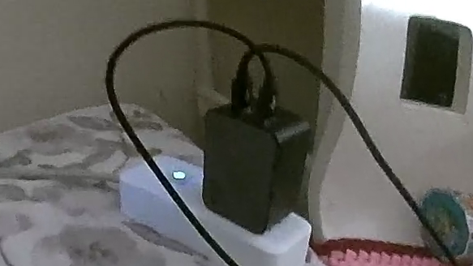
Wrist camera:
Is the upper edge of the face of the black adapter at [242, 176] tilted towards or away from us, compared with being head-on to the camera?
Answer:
Towards
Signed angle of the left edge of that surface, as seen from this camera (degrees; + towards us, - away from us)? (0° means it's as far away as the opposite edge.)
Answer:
-31
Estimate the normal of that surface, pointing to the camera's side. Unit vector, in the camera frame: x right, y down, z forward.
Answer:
[-0.48, 0.32, -0.82]
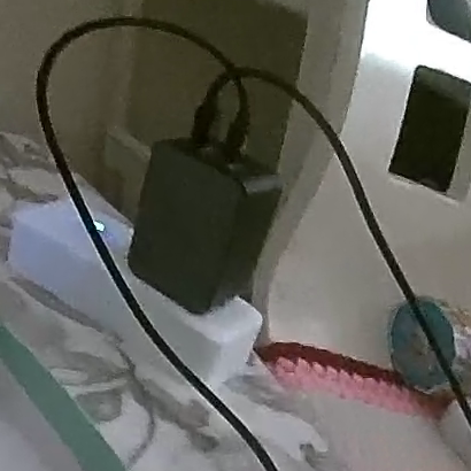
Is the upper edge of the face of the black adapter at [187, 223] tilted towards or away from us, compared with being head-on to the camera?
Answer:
Towards
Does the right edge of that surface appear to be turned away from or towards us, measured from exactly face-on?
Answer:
Towards
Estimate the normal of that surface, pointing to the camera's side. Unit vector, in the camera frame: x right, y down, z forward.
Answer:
[-0.40, 0.23, -0.89]
